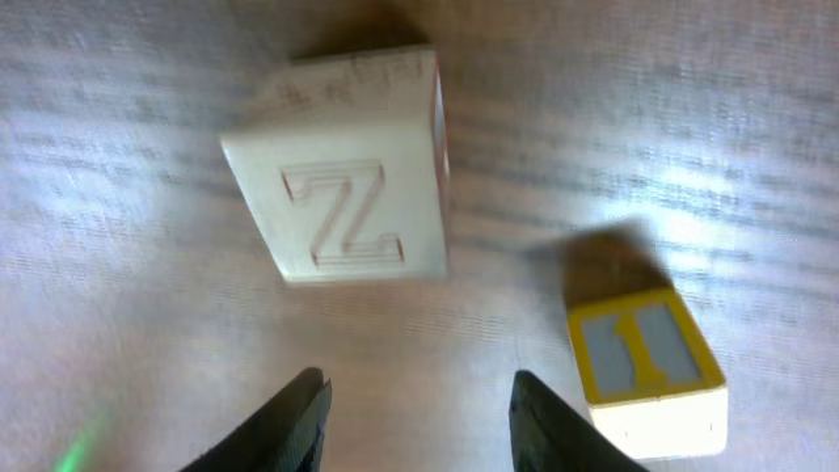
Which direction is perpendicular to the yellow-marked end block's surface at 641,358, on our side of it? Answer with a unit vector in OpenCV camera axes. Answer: (-0.38, -0.70, -0.60)
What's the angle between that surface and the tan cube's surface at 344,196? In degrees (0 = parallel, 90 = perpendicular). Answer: 88 degrees.
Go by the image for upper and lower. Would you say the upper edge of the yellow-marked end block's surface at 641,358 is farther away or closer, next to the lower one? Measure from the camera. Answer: Farther away.
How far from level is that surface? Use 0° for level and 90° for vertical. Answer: 89 degrees.
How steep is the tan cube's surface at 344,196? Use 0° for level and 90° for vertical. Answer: 2 degrees.
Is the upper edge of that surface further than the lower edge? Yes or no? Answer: No.
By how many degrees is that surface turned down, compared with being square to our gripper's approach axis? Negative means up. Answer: 15
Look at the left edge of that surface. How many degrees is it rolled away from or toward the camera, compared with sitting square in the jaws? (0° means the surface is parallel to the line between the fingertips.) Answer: Away from the camera by 2 degrees.
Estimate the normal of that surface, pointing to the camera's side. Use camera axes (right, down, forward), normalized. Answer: (-0.03, 0.64, -0.77)
